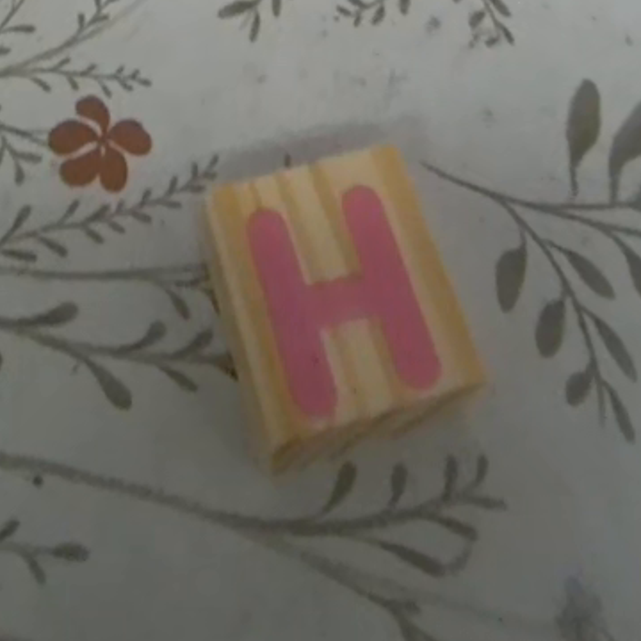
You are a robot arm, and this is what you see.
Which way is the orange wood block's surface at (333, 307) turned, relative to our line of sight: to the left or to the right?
right
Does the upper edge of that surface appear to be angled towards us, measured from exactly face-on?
no
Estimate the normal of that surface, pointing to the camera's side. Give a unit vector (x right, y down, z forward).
(0.16, -0.32, -0.93)
